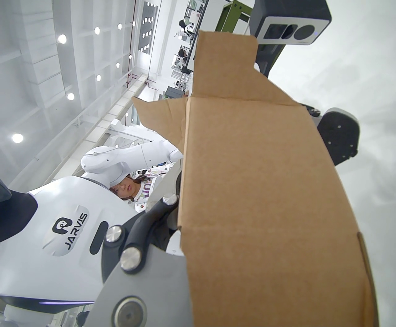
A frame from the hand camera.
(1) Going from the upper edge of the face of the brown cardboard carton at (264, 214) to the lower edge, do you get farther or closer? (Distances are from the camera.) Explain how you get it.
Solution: Normal (right, down, forward): [0.07, -0.46, -0.88]
Result: Closer
